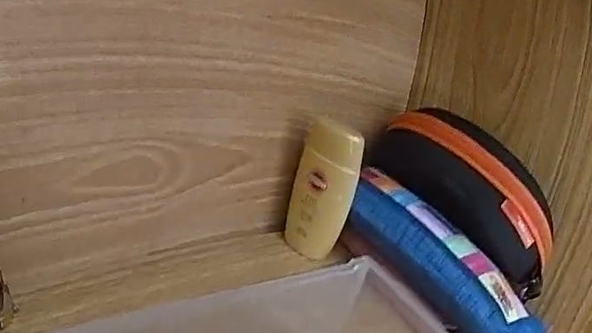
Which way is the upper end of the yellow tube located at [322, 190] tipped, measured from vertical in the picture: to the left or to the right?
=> Right
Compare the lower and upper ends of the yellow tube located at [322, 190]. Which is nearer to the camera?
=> Upper
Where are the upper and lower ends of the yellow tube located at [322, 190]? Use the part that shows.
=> [337, 122] and [305, 258]
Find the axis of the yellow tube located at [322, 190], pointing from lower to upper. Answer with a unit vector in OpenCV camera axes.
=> x=0.24, y=-0.93, z=-0.29
